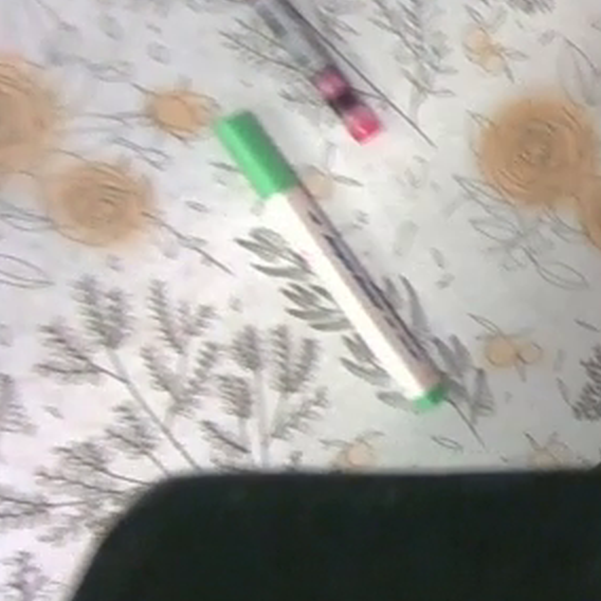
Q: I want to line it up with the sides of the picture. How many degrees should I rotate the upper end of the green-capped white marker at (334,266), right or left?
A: Turn it right by 36 degrees
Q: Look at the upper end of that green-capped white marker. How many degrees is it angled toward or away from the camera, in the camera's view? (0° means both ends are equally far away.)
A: Toward by 1 degree
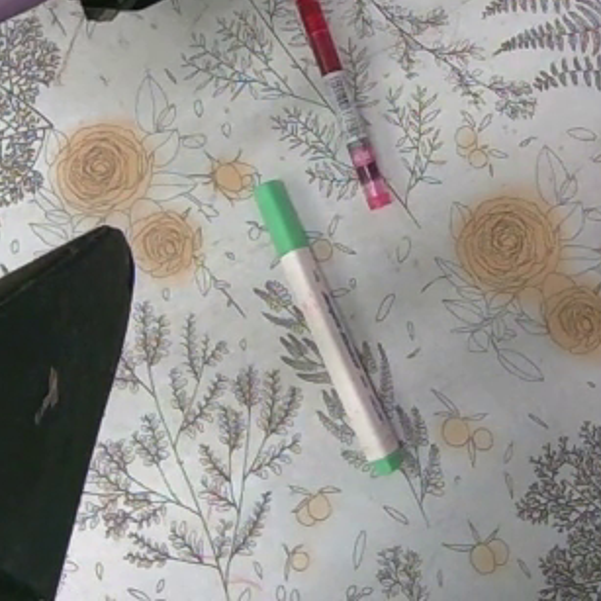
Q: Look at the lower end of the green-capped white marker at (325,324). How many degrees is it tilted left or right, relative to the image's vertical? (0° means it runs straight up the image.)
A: Right by 24 degrees
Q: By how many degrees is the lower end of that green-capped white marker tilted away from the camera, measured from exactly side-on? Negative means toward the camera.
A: -2
